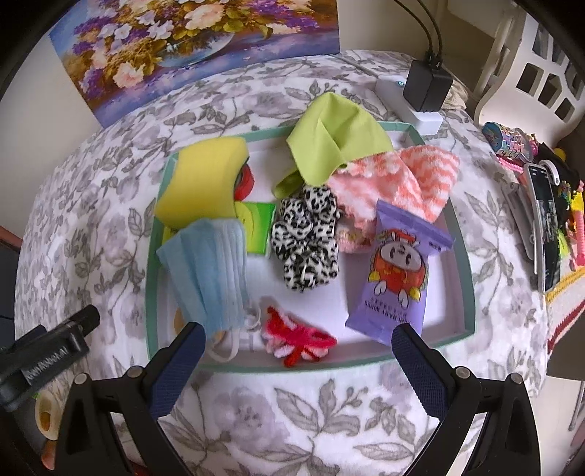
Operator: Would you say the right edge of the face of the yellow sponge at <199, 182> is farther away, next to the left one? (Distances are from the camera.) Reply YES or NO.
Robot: NO
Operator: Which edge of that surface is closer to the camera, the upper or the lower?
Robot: lower
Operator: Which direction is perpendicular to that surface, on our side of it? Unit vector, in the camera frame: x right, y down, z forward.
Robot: (-0.07, -0.41, -0.91)
